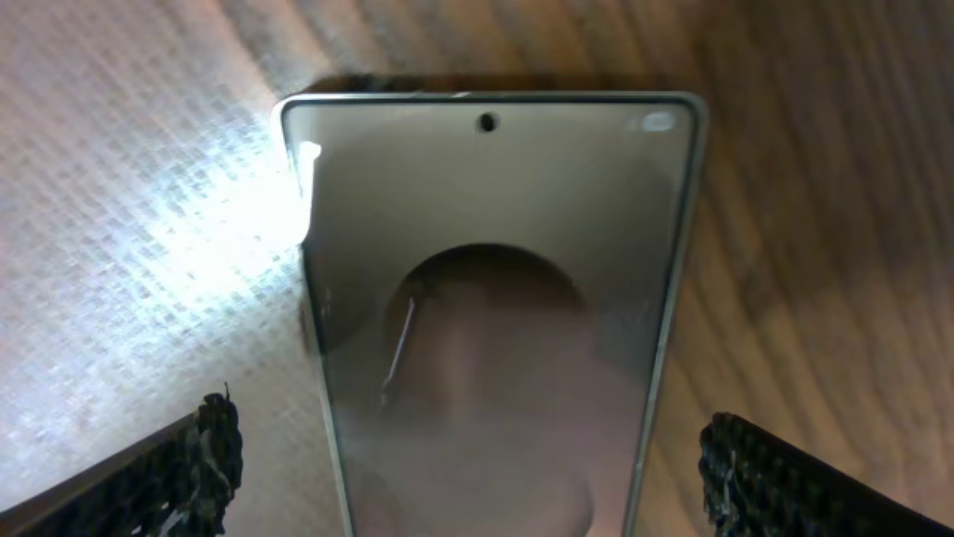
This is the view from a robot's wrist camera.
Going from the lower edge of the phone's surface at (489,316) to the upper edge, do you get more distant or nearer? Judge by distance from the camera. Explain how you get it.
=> Normal (right, down, forward): [0.02, 0.45, -0.89]
Result: Nearer
